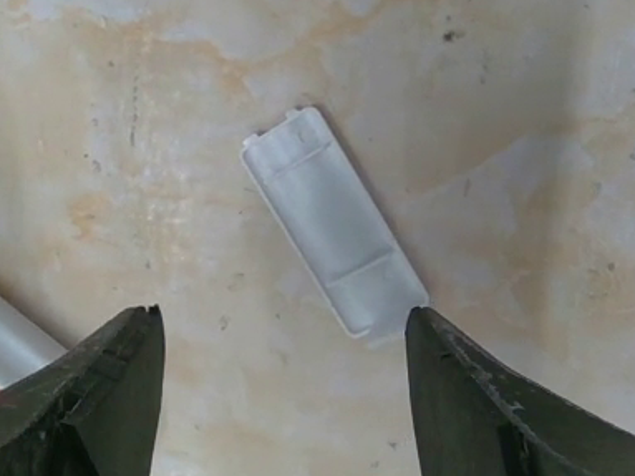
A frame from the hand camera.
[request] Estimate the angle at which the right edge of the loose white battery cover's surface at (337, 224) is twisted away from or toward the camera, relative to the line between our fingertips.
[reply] 20 degrees toward the camera
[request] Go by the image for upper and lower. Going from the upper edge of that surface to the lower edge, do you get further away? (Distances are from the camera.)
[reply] Yes
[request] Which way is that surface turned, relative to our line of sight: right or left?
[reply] Left
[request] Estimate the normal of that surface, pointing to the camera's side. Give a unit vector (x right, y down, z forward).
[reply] [-0.31, 0.31, -0.90]
